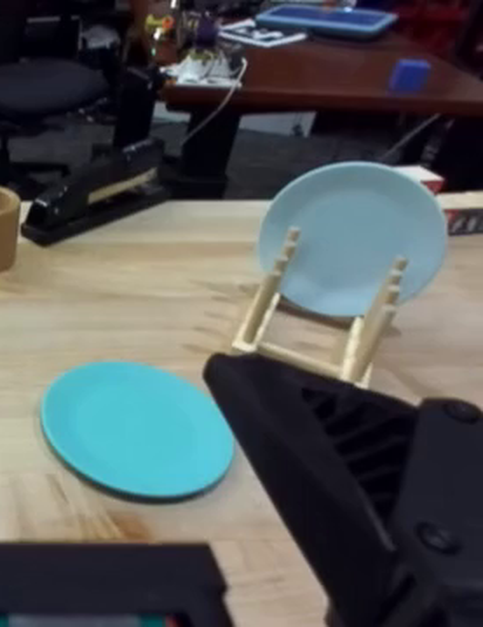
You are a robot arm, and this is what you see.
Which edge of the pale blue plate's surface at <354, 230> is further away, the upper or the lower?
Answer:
Lower
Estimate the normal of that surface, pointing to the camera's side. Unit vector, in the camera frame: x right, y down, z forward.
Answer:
x=-0.21, y=0.43, z=-0.88
